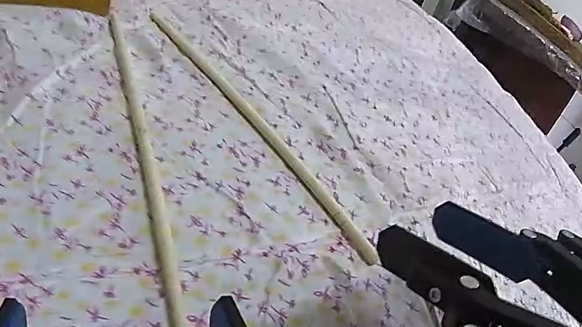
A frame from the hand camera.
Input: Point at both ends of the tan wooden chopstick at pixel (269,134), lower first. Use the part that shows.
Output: (376,265) and (150,13)
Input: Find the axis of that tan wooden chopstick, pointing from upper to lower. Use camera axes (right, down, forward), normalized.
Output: (0.61, 0.69, -0.40)
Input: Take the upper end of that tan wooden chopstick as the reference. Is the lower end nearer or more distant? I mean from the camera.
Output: nearer
